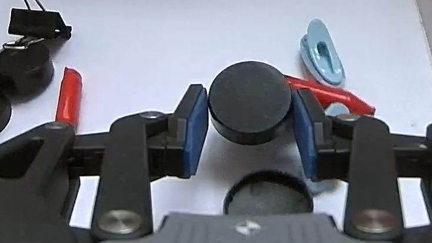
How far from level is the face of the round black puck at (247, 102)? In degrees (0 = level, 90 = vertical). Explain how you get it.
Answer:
Normal (right, down, forward): [-0.09, -0.45, -0.89]
Up: [-0.10, -0.61, -0.78]
Result: 11°
